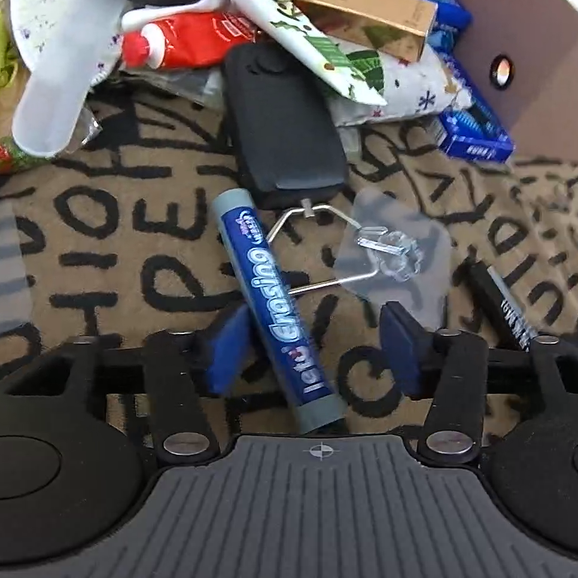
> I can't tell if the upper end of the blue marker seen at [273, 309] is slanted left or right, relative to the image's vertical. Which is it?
Left
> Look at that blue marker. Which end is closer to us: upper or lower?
Lower
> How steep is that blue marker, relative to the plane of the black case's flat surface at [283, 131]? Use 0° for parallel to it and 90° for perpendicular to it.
19°
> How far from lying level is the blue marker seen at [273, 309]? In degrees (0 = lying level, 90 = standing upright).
4°
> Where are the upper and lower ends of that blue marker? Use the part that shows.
[225, 191] and [326, 425]
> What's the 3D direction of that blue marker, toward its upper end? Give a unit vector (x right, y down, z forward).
x=-0.37, y=-0.83, z=0.42
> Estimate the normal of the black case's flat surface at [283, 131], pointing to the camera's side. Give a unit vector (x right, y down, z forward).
x=0.25, y=-0.21, z=-0.94
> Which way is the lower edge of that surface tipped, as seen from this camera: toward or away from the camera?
Toward
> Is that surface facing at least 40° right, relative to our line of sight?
No
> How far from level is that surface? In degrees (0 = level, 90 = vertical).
16°
